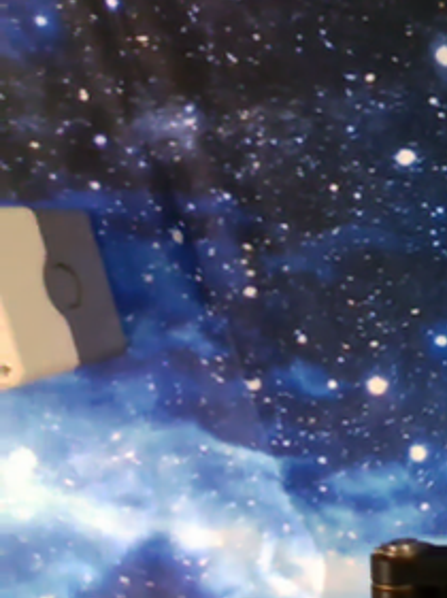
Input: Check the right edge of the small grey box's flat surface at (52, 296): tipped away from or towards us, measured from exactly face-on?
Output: Away from us
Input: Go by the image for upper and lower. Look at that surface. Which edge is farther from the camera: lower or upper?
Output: The upper edge
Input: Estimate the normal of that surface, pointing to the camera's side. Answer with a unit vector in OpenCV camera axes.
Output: [0.89, -0.25, -0.38]
